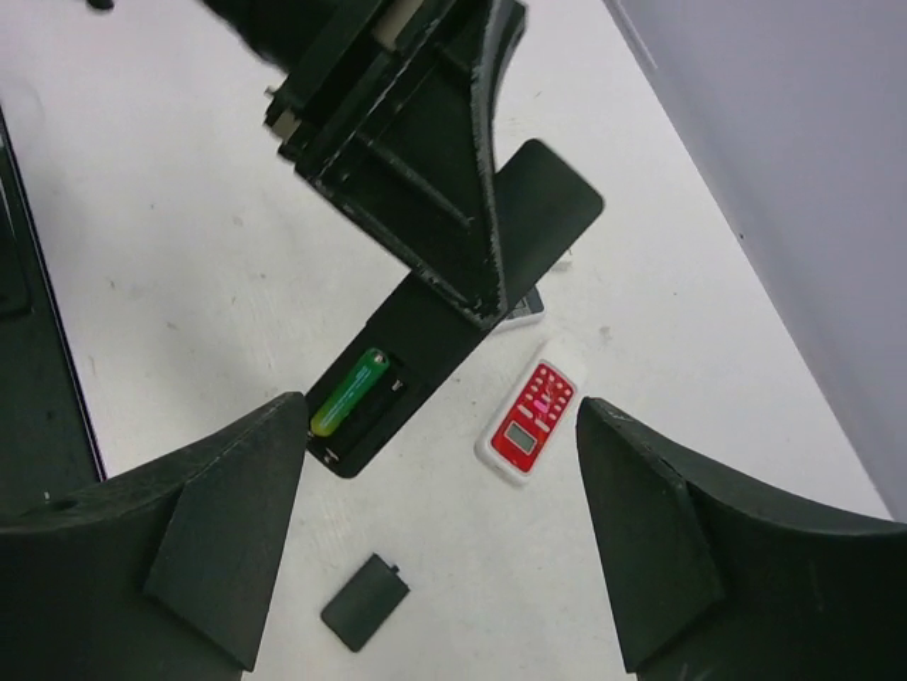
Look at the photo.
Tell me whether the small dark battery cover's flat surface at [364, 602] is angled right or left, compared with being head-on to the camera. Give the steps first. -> Normal (right, down, forward): x=0.34, y=-0.37, z=-0.87
Result: Right
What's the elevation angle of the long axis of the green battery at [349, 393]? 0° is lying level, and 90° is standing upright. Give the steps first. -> Ends: upper [382, 353]; lower [314, 434]
Axis, lower to upper (right, down, forward): x=0.64, y=-0.74, z=-0.23
Up: x=0.36, y=-0.34, z=-0.87
Result: 43°
